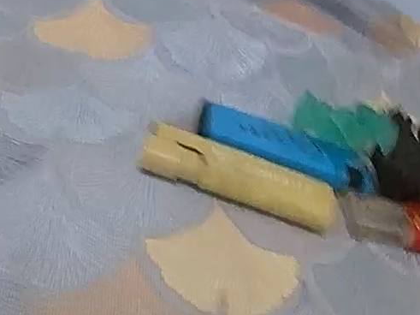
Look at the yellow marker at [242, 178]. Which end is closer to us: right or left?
Left.
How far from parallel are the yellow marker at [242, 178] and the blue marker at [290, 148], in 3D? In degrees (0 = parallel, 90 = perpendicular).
2 degrees.
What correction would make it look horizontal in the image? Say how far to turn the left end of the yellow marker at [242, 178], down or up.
Turn it 21 degrees down.
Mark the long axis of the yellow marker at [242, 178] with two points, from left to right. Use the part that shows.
[144, 142] and [338, 216]
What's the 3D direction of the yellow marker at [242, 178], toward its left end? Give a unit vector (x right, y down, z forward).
(-0.93, -0.34, -0.11)
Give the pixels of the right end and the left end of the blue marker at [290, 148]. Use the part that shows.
[379, 184] and [200, 115]
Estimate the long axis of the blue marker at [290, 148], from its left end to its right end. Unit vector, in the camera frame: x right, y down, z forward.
(0.94, 0.32, 0.14)
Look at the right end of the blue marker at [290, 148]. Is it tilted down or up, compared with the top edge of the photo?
Down.
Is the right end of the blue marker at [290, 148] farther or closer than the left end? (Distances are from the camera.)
Farther.
